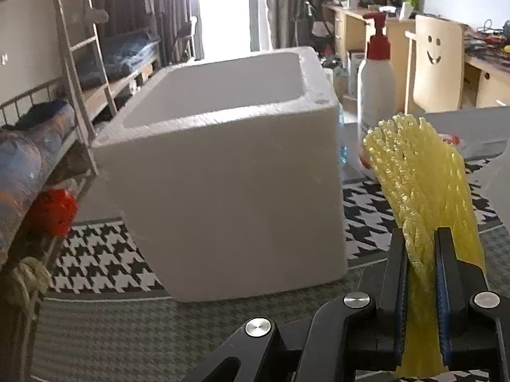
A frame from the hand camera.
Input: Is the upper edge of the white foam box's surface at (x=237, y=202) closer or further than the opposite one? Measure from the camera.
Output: Closer
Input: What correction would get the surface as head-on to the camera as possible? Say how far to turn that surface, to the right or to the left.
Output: Turn it 4° right
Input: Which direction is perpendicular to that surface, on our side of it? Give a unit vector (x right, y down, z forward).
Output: (-0.01, 0.60, -0.80)
